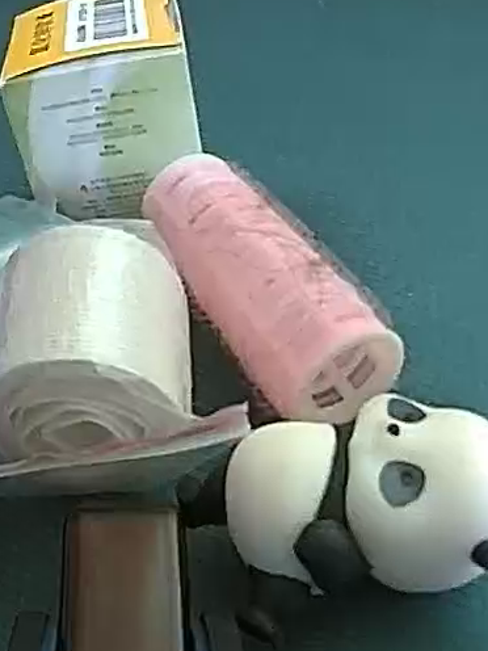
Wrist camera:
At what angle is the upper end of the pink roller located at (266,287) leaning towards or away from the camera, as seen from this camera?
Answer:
41° away
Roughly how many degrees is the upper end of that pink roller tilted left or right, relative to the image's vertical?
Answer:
39° left
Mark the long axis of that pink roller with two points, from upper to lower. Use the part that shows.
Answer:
(166,166) and (362,411)
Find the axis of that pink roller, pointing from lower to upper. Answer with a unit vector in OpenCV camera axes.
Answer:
x=-0.46, y=-0.63, z=0.62
